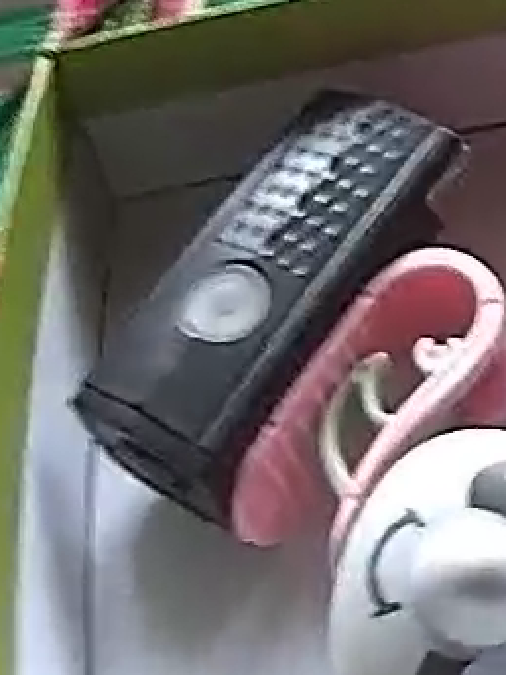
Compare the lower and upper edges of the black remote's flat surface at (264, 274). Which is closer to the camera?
the lower edge
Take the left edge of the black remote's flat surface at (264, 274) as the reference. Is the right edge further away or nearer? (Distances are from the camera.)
nearer
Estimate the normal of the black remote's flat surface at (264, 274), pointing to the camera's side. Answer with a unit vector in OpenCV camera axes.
x=-0.27, y=-0.58, z=-0.77
